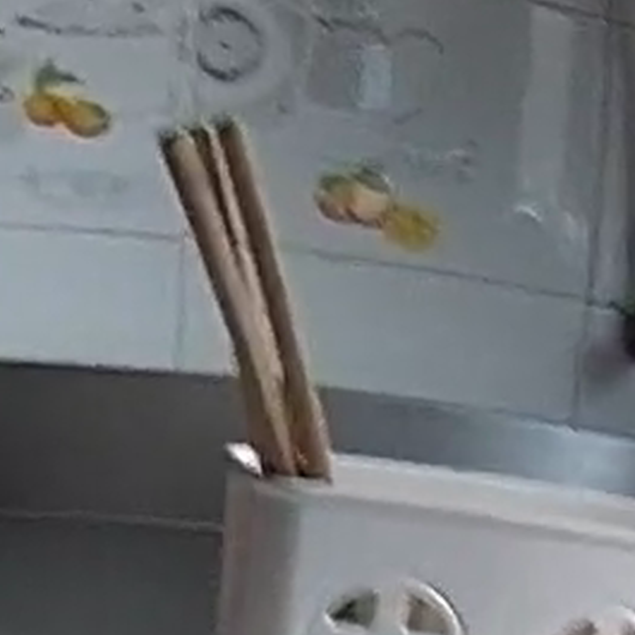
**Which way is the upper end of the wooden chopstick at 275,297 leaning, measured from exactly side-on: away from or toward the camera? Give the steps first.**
Ends: upper 223,118; lower 321,479
Axis, lower to upper (right, down, forward): (-0.20, -0.92, -0.33)
Result: Toward the camera

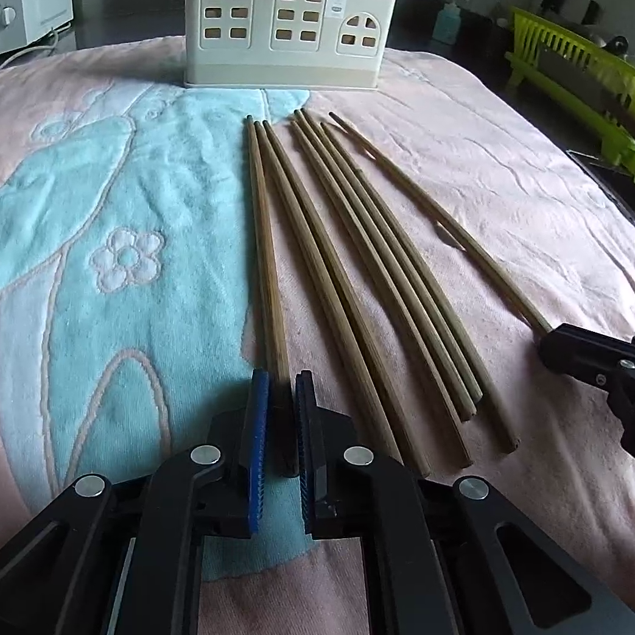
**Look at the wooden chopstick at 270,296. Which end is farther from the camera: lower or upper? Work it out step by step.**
Ends: upper 252,116; lower 290,475
Axis, lower to upper (right, down, forward): (-0.16, -0.82, 0.55)
Result: The upper end

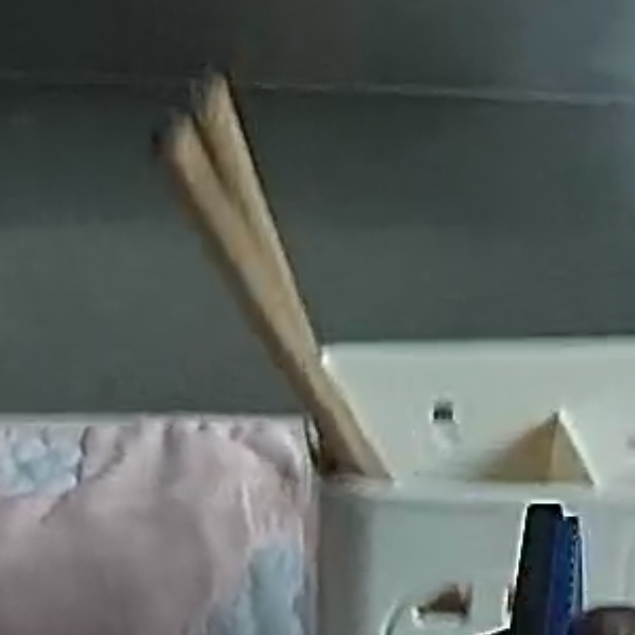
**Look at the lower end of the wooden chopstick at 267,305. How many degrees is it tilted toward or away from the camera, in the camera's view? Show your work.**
Ends: lower 373,483; upper 166,125
Axis, upper to lower (right, down, forward): (0.34, 0.62, 0.71)
Result: Away from the camera by 45°

